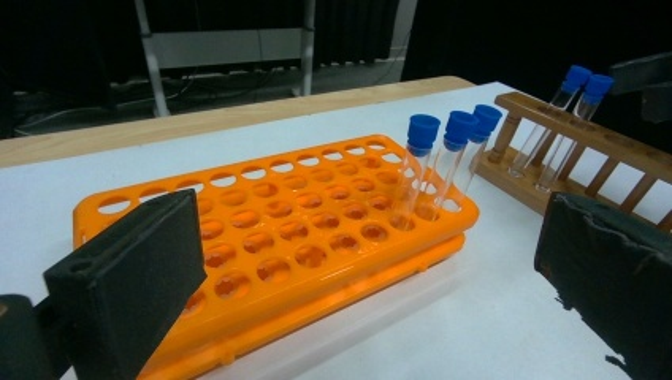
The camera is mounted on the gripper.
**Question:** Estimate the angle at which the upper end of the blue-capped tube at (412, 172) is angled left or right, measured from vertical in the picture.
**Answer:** 15 deg right

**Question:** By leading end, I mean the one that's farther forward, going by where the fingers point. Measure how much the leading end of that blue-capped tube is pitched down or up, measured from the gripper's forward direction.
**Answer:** 68 deg down

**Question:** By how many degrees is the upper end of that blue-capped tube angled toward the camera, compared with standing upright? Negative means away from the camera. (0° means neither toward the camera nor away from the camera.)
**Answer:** 4

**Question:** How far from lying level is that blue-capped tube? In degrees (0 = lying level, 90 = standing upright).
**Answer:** 86 deg

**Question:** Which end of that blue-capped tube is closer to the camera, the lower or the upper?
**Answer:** the upper end

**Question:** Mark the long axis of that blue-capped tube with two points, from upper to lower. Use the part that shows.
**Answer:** (428, 114) and (397, 228)

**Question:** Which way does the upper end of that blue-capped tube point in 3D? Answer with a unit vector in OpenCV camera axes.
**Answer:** x=0.07, y=-0.76, z=-0.65

